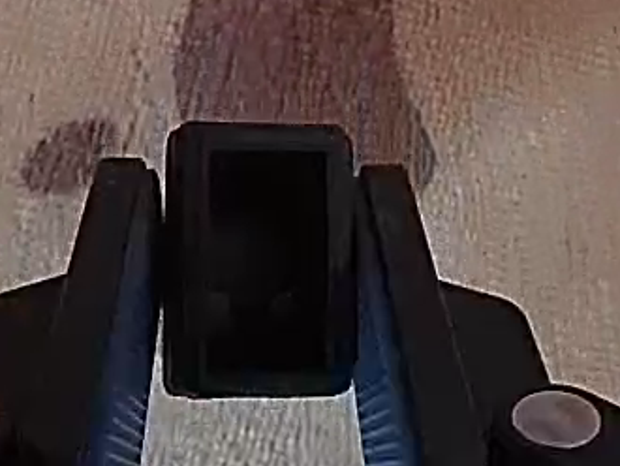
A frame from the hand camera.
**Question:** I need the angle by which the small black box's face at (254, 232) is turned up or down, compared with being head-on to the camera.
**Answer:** 1° down

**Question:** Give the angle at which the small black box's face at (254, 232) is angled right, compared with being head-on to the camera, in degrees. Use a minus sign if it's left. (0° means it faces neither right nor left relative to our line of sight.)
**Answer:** 10

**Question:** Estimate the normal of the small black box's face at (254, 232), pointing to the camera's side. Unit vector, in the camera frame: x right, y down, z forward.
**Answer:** x=0.22, y=0.01, z=-0.97

